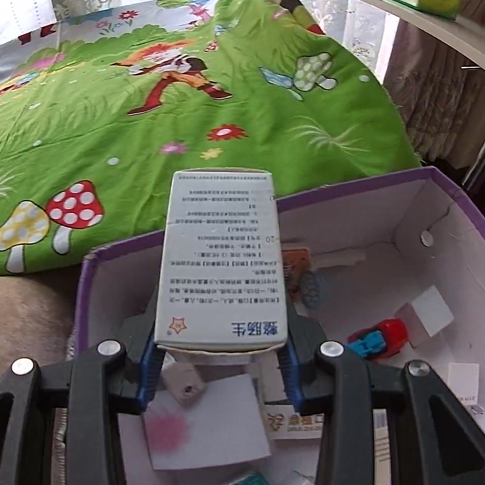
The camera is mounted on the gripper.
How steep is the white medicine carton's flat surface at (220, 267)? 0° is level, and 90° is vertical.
6°
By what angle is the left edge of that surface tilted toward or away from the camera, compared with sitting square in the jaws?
1° away from the camera
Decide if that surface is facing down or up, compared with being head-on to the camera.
up
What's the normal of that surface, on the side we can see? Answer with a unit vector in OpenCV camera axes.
(0.05, -0.48, -0.88)
